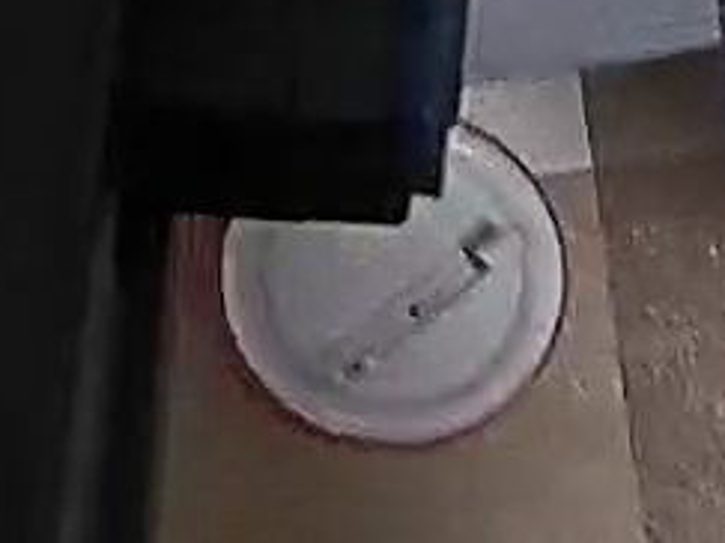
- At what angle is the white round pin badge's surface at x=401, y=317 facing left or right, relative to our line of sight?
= 20° right.
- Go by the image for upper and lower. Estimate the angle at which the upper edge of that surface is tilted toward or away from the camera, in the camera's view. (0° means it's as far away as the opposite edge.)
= 3° toward.
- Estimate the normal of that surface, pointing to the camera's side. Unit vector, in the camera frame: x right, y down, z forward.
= [0.32, 0.03, -0.95]
